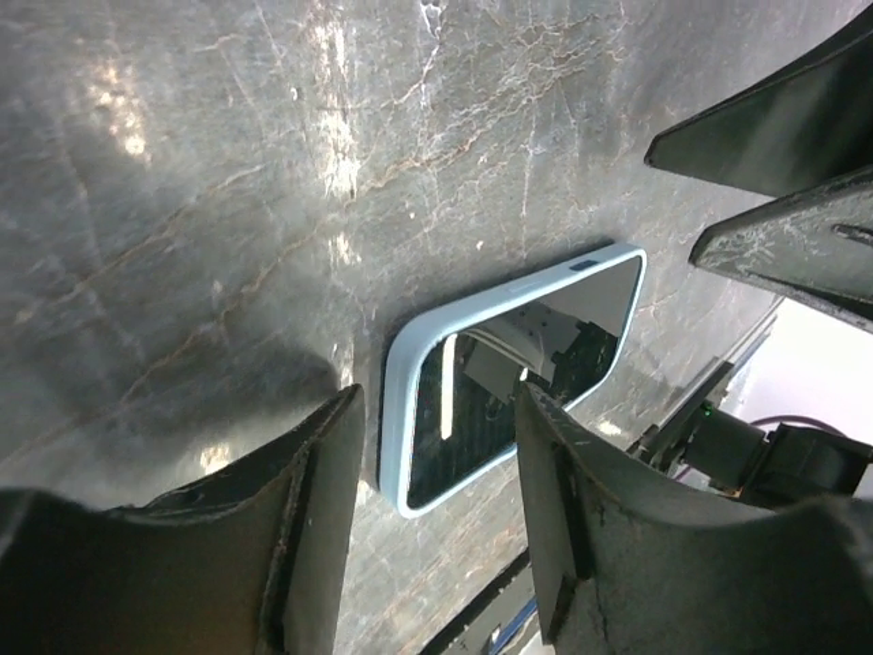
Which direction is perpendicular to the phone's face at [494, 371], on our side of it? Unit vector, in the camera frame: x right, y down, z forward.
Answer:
(0.71, 0.39, -0.59)
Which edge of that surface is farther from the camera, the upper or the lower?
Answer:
lower
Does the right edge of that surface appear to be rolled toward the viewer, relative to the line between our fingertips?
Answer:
no
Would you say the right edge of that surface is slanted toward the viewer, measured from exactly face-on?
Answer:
no
